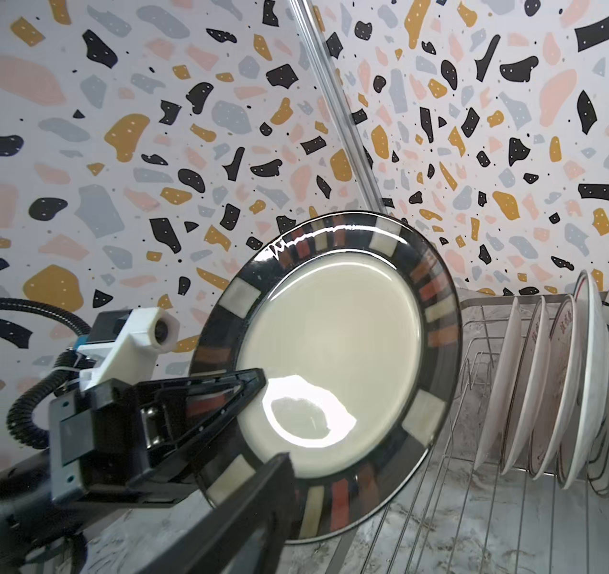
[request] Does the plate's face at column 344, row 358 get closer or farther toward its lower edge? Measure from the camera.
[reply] Closer.
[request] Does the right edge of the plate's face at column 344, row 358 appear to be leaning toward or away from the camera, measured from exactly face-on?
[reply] Toward.
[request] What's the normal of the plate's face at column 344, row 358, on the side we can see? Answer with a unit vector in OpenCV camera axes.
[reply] (-0.63, -0.32, -0.71)
